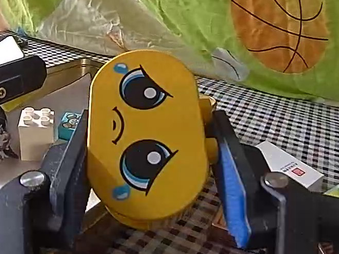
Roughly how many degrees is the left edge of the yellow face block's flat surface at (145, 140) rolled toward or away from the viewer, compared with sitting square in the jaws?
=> 0 degrees
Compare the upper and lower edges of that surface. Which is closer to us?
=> the lower edge
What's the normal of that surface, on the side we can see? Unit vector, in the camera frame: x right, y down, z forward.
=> (0.05, -0.41, -0.91)
